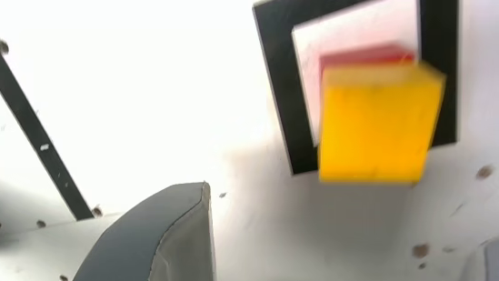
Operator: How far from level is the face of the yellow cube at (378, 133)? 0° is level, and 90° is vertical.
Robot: 3°
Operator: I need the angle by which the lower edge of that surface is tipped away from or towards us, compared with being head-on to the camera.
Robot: 17° away from us
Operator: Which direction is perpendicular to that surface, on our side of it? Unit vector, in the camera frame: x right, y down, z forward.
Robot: (-0.13, 0.30, -0.94)
